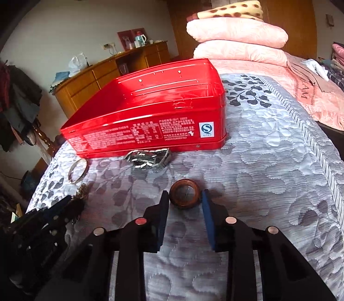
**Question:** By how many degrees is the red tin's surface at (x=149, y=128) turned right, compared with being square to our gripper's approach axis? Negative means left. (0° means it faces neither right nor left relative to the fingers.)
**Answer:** -4

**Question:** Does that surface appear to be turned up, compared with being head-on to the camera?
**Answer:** No.

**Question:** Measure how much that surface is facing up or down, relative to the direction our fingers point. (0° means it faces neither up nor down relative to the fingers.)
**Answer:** 33° down.

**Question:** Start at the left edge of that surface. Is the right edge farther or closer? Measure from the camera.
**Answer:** Closer.

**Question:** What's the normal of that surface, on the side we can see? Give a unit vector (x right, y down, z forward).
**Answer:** x=-0.13, y=0.71, z=-0.69

